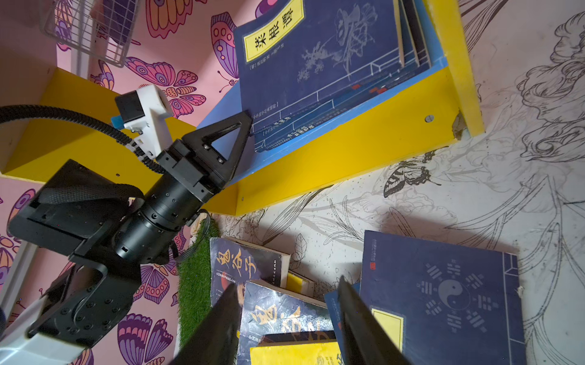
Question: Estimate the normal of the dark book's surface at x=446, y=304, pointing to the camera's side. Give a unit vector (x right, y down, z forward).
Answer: [-0.41, -0.28, -0.86]

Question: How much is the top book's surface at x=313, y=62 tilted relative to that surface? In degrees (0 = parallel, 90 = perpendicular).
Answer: 23 degrees.

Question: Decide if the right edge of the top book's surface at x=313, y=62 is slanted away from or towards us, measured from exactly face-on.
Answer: Towards.

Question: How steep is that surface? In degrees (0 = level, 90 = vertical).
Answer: 13 degrees.

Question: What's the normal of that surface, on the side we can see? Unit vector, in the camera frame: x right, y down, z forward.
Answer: [-0.68, -0.01, -0.73]

